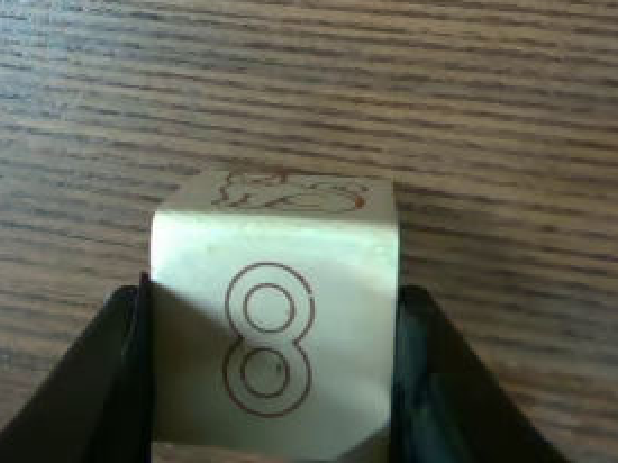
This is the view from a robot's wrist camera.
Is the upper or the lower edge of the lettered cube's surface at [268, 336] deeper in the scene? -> The lower edge.
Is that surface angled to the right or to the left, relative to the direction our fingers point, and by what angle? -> 6 degrees to the left.
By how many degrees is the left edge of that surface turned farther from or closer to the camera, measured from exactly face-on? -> 6 degrees farther from the camera.
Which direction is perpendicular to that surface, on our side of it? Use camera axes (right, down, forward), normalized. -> x=-0.05, y=0.24, z=-0.97
